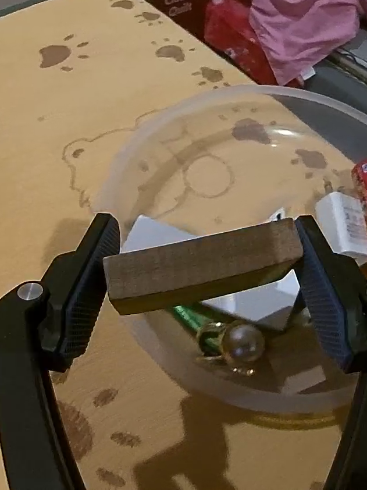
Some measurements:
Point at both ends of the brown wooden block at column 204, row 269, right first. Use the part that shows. column 299, row 240 and column 107, row 291
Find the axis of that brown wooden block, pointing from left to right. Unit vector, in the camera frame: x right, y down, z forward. x=0.96, y=-0.24, z=0.14
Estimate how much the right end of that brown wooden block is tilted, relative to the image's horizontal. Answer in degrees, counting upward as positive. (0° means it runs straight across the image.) 15
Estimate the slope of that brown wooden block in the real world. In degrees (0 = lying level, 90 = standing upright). 1°.
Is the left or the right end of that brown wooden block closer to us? The left end.
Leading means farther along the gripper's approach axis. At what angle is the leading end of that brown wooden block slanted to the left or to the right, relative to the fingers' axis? To the right by 73°.
